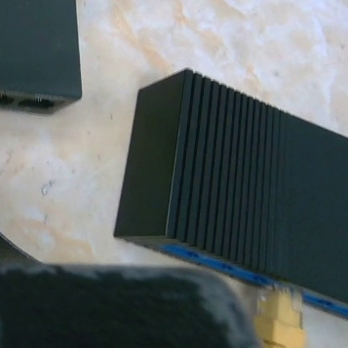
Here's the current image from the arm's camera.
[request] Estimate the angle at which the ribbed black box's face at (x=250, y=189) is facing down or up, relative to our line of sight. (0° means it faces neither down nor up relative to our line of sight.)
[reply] up by 12°
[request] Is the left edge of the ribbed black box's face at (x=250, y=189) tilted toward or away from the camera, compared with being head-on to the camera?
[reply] toward
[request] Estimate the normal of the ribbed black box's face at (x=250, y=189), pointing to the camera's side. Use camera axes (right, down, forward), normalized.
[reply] (0.66, -0.15, -0.74)
